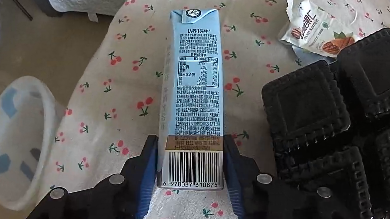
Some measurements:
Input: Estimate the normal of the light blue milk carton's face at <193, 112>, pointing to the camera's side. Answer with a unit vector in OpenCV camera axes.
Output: [-0.01, -0.26, -0.97]
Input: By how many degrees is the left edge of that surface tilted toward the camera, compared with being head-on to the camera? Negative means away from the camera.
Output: -1
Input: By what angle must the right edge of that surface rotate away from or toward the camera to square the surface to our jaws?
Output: turn it away from the camera by 2 degrees
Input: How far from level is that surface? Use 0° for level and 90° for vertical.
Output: 7 degrees
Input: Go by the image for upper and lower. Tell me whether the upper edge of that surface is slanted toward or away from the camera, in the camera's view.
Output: away from the camera
